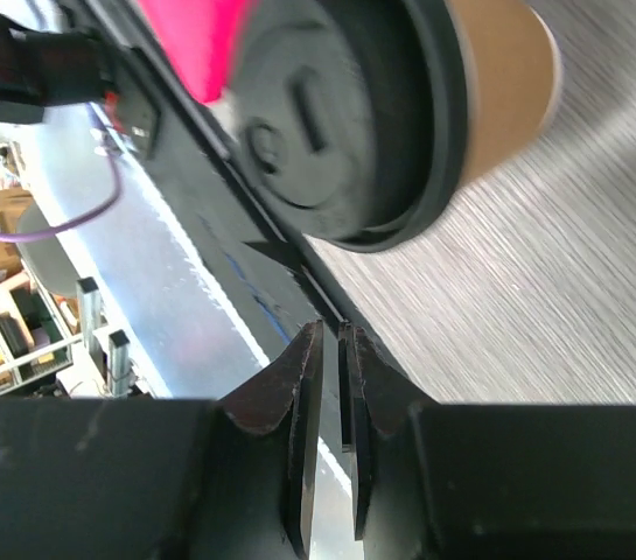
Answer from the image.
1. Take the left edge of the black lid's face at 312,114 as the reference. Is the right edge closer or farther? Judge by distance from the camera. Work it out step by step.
Normal (right, down, forward): (-0.73, 0.38, -0.57)
Result: closer
